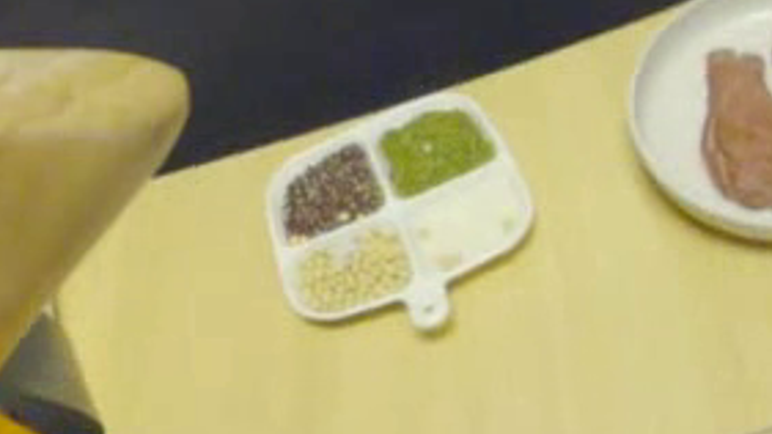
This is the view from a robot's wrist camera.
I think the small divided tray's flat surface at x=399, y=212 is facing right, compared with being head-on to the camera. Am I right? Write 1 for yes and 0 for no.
0
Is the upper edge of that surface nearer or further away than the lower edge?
Further away.
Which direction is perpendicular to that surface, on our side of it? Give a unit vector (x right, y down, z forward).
x=-0.29, y=-0.61, z=-0.74
